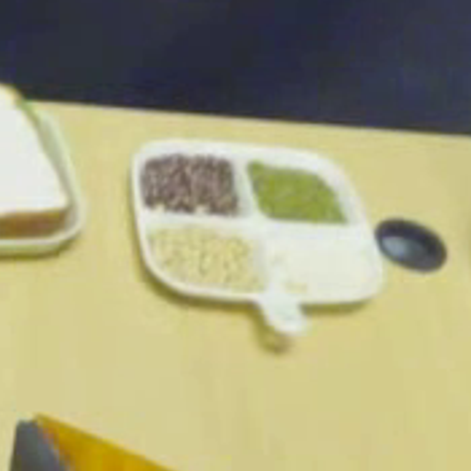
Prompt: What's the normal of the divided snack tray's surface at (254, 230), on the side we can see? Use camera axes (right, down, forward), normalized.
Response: [0.27, -0.72, -0.65]

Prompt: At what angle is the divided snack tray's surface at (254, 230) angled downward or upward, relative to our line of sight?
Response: 49° up.

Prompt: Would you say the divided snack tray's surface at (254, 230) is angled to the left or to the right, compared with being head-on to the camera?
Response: Right.

